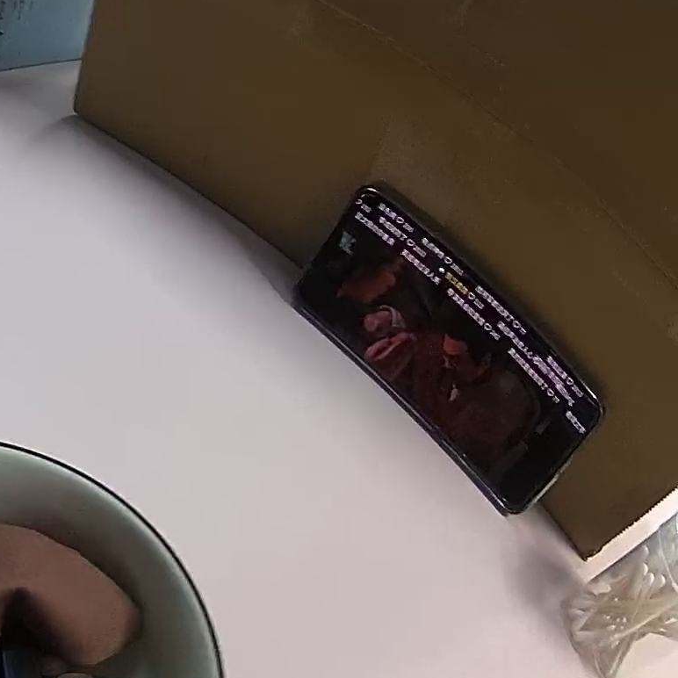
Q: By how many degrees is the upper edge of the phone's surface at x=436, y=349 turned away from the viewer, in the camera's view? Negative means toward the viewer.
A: -3
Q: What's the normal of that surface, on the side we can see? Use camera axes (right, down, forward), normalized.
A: [-0.16, 0.05, -0.99]
